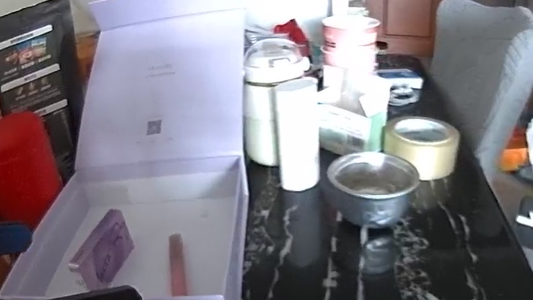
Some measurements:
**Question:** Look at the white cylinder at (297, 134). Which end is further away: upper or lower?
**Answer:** lower

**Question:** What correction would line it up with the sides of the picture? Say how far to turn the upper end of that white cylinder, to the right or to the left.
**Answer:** turn it right by 5°

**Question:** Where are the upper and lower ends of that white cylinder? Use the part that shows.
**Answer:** (292, 78) and (302, 190)

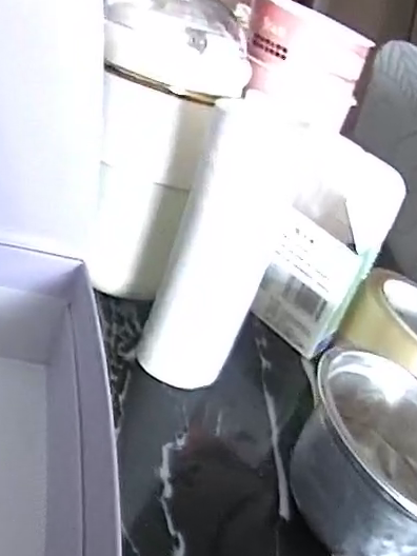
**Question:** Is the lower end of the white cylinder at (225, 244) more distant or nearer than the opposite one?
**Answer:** more distant

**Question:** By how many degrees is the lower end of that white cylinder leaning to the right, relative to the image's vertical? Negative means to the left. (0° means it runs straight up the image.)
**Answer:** -19

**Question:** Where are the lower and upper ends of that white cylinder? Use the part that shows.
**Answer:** (169, 385) and (268, 101)

